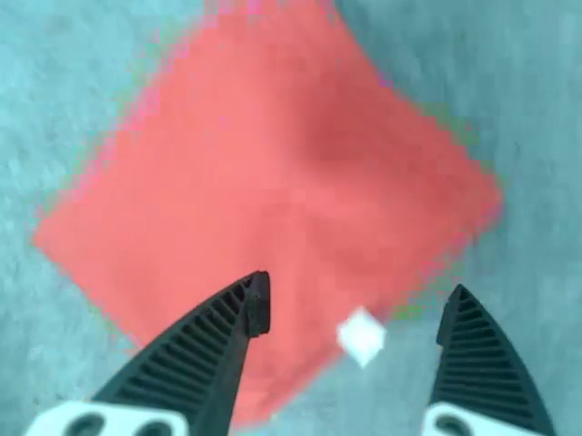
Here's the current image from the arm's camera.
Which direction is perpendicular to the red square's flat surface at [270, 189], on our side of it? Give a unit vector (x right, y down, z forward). (-0.14, 0.14, -0.98)
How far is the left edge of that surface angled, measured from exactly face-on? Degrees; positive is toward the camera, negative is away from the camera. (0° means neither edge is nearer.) -11
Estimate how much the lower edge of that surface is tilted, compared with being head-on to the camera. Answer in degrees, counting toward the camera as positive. -4
